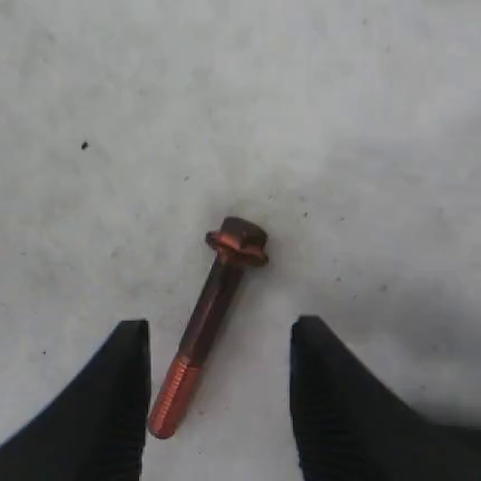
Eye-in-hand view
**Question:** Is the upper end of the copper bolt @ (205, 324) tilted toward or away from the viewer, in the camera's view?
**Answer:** Toward.

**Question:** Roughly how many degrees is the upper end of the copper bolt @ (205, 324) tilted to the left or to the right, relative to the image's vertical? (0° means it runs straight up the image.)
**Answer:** Right by 22 degrees.

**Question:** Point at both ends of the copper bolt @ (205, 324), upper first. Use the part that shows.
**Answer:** (247, 221) and (158, 437)

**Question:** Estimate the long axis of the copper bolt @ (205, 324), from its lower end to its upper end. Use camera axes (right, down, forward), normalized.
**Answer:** [0.38, -0.90, -0.23]

